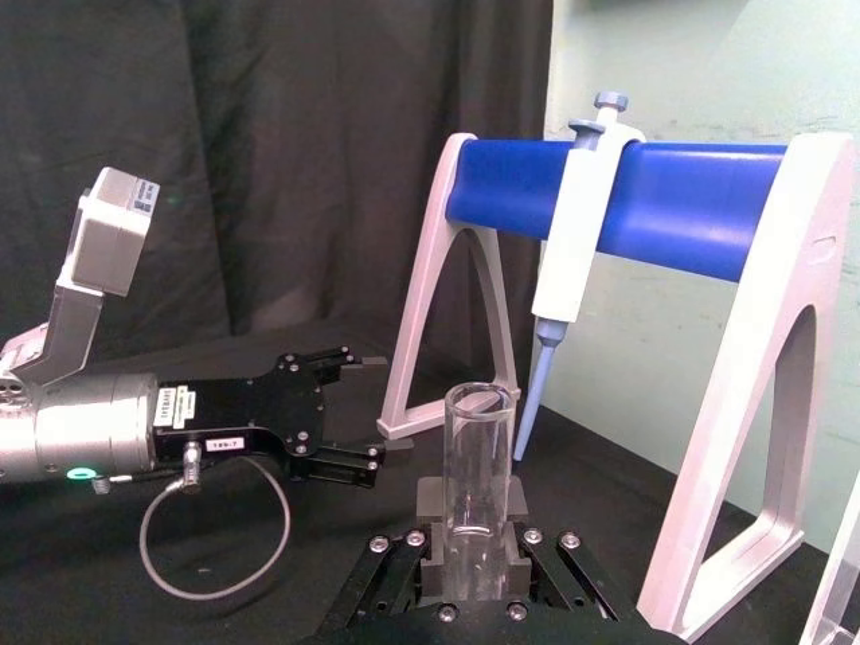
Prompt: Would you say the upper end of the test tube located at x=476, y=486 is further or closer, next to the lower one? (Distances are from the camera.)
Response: Closer.

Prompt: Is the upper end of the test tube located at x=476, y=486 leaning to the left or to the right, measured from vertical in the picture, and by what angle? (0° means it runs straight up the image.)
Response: To the right by 2 degrees.

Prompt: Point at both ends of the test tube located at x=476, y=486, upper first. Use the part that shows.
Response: x=480, y=383 and x=472, y=602

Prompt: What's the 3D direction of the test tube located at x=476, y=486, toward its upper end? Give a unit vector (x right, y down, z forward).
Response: x=0.01, y=-0.97, z=-0.24

